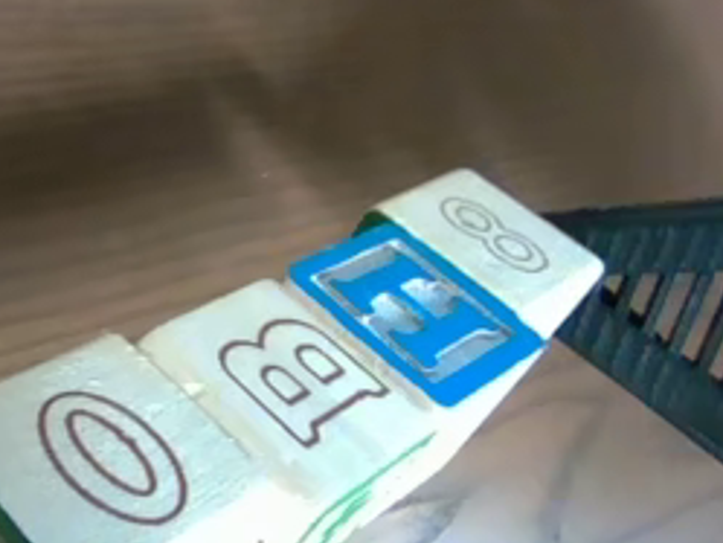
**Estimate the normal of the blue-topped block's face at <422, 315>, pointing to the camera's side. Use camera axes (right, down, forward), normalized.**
(0.47, -0.69, -0.55)

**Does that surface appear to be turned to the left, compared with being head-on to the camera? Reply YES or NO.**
NO

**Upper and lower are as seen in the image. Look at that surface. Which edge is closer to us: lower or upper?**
the lower edge

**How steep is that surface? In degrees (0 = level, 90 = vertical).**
45°

